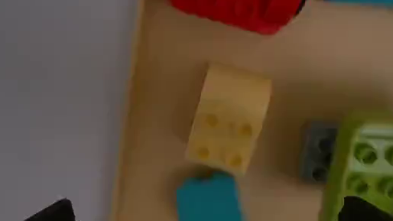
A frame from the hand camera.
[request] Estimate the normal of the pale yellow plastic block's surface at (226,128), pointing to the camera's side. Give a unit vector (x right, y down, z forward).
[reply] x=-0.08, y=0.16, z=-0.98
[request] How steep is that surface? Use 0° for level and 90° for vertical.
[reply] 7°
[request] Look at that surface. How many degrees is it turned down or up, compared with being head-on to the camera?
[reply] 13° down
